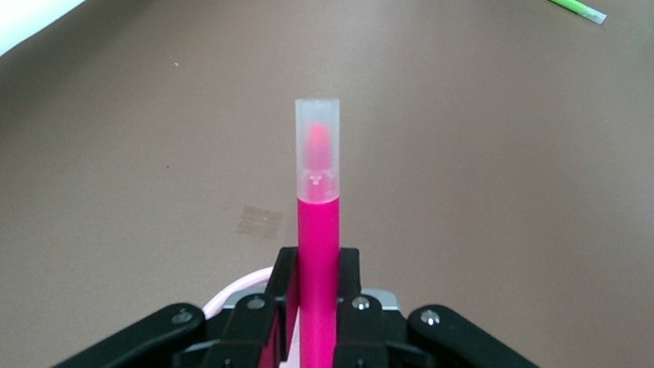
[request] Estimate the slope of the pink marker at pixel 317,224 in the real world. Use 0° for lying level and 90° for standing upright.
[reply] 42°
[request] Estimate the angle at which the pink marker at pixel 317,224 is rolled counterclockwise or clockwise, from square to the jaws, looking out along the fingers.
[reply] 0°
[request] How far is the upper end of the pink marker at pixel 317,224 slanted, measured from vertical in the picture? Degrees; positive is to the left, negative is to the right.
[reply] 1
